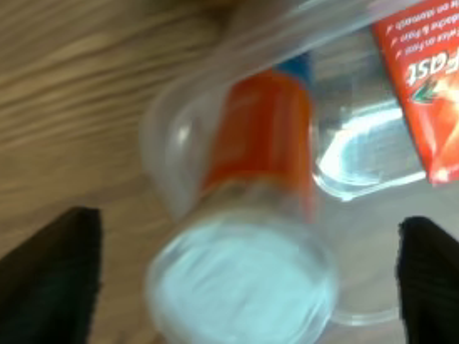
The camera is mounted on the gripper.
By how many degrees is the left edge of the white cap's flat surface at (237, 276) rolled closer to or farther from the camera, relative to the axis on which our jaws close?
Farther by 4 degrees.

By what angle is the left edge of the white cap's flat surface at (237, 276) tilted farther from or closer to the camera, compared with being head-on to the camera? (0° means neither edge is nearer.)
Farther by 7 degrees.

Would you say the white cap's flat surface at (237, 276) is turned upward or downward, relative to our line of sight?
Down.

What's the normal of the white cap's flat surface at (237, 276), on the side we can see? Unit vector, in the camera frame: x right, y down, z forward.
x=-0.09, y=0.57, z=-0.81

